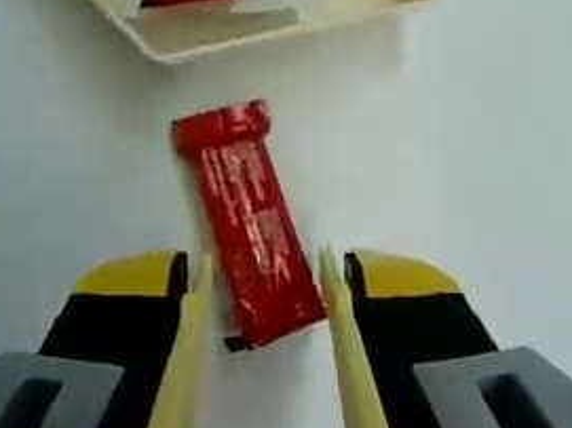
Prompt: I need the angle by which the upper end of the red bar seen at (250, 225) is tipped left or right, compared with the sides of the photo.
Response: 17° left

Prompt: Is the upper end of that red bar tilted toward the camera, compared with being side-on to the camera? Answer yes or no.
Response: no

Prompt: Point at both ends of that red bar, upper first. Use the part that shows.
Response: (216, 108) and (287, 340)

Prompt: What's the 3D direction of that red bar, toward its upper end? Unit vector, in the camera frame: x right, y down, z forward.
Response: x=-0.30, y=-0.94, z=0.16

